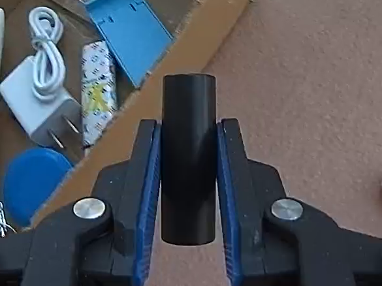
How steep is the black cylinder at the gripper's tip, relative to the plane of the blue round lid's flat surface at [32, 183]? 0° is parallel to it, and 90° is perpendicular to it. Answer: 19°
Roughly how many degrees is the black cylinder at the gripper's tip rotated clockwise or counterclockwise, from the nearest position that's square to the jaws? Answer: 0°
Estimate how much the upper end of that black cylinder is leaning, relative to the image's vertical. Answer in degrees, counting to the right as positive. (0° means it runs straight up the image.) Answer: 0
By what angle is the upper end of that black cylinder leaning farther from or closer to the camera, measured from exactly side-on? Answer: 8° closer
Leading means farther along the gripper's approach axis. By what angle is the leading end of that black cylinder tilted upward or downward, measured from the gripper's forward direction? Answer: 64° up
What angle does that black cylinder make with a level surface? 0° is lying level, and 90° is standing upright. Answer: 19°
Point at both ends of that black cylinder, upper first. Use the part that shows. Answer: [190, 74] and [189, 245]
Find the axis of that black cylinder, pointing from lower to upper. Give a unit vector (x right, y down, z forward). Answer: (0.00, -1.00, -0.10)
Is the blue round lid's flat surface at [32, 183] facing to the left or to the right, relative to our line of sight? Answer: left
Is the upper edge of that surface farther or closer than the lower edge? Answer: farther
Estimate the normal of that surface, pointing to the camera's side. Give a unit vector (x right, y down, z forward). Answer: (-0.16, -0.24, -0.96)
